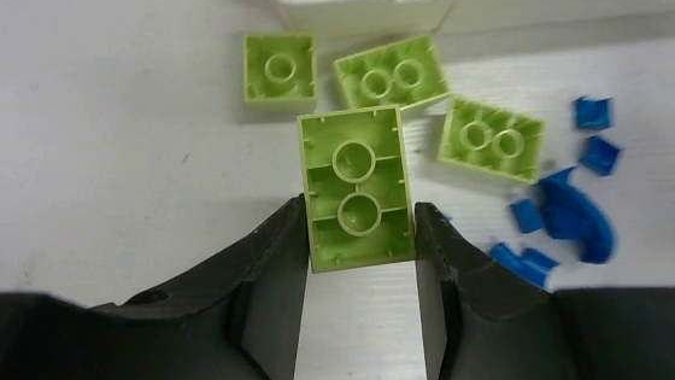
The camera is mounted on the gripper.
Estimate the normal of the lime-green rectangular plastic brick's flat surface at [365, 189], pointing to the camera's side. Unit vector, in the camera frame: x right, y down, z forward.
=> x=-0.06, y=-0.09, z=-0.99
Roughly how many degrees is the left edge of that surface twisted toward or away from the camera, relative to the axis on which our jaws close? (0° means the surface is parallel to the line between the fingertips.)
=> 3 degrees toward the camera
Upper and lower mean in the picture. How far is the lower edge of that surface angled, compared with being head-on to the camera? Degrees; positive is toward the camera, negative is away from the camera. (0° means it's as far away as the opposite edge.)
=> 5
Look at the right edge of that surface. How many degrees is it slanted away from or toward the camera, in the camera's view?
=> 0 degrees
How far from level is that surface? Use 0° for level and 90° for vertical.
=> 6 degrees
